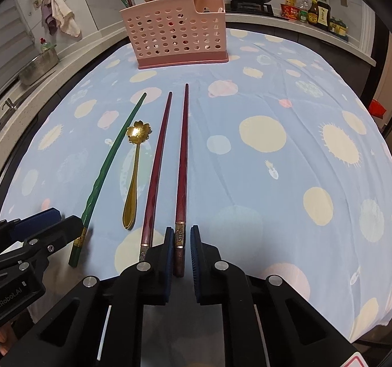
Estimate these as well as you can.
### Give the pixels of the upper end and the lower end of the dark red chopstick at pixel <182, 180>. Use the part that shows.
<186, 83> and <178, 277>

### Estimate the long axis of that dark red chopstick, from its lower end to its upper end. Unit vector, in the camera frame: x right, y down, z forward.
(0.00, -0.86, 0.50)

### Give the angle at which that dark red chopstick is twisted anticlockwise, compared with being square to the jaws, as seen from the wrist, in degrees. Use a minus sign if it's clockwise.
-3

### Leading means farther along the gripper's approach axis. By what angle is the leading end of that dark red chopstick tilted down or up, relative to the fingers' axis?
Up by 47 deg

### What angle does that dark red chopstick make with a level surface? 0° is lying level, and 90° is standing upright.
1 deg

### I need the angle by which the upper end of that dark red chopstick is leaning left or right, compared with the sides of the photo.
Right by 3 deg

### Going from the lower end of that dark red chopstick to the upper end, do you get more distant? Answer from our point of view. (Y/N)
Y

